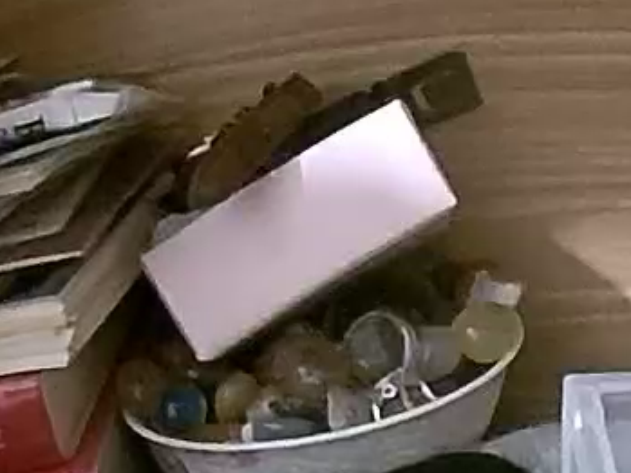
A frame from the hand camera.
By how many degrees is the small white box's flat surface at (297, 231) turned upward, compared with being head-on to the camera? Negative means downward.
0
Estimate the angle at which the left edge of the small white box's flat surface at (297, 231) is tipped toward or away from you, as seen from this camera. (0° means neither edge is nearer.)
Away by 4 degrees
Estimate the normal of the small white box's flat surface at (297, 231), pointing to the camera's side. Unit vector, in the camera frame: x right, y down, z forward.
[-0.06, 0.00, -1.00]
